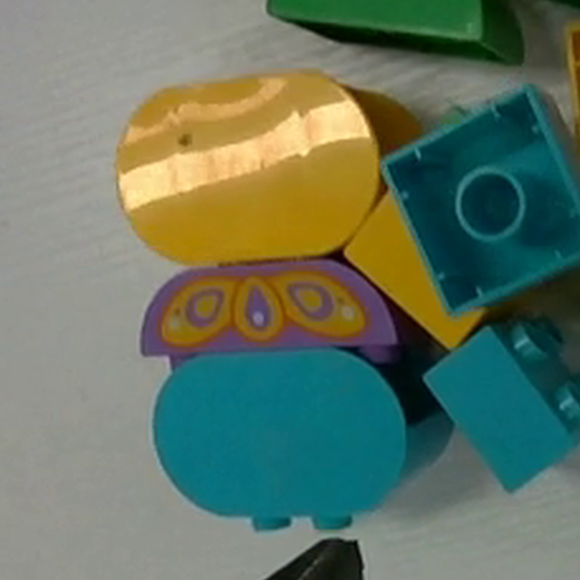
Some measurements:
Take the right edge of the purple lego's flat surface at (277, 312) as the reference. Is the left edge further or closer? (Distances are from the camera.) Further.
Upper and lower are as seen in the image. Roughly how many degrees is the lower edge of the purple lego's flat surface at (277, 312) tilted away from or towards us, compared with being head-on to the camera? Away by 5 degrees.
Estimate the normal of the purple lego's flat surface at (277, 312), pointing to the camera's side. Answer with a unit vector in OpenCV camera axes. [-0.46, 0.06, -0.89]
